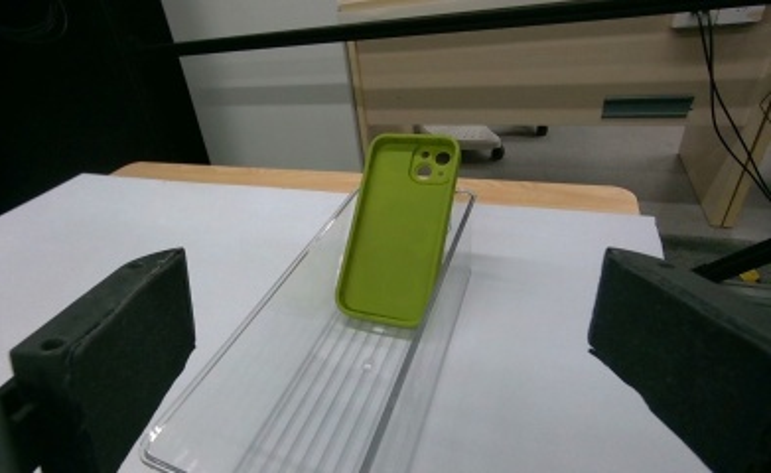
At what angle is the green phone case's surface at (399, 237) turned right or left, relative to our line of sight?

13° left

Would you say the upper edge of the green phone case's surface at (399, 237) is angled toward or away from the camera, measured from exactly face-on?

away

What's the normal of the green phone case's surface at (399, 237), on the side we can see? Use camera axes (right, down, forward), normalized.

x=-0.25, y=-0.29, z=-0.92

